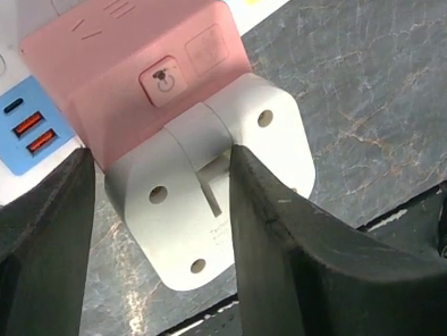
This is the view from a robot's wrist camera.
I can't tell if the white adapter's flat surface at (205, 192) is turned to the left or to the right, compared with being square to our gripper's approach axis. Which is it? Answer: right
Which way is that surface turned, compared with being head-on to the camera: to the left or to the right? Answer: right
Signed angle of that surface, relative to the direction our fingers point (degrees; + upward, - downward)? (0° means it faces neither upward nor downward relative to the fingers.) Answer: 29
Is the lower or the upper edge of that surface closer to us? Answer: upper
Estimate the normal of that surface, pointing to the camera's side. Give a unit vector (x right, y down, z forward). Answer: [0.52, 0.45, -0.72]
